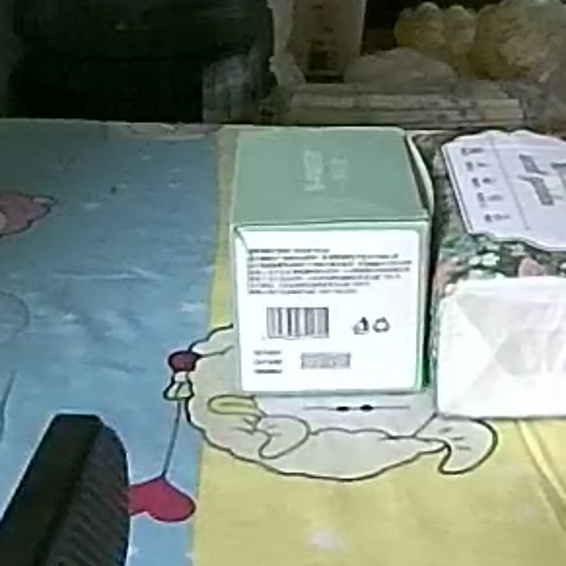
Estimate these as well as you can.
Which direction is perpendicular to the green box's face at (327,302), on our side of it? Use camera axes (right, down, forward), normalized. x=0.00, y=0.43, z=-0.90
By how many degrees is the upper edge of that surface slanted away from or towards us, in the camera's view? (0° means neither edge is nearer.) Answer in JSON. {"direction": "towards", "degrees": 26}
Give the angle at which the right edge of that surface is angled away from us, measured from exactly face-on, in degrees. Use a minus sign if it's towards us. 2
